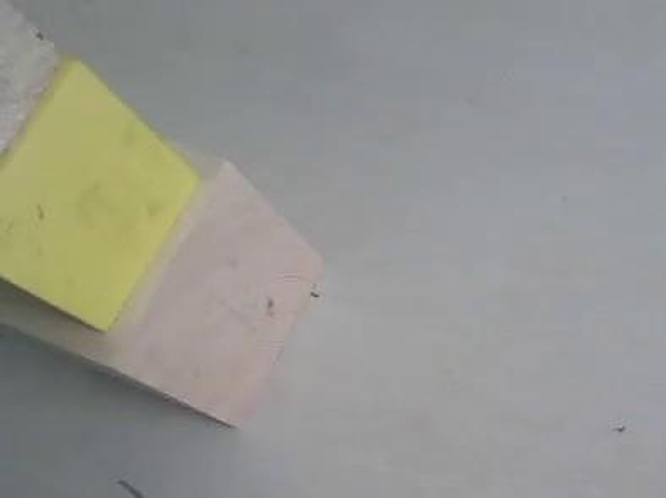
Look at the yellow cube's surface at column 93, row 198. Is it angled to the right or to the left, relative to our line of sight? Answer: to the right
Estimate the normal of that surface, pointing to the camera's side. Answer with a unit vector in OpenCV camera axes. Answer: (0.79, 0.28, -0.55)
